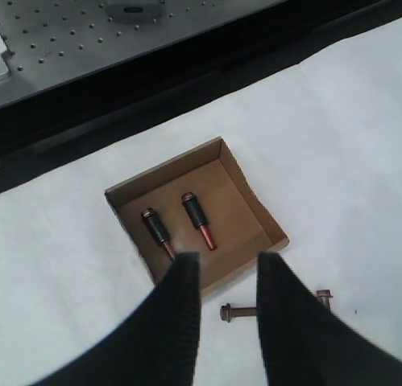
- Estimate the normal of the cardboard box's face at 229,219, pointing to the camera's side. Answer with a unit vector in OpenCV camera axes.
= [0.08, -0.32, -0.94]
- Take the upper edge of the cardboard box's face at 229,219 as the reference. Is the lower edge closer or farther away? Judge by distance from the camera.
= closer
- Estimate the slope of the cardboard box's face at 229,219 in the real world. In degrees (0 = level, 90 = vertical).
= 0 degrees
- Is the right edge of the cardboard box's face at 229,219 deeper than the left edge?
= yep
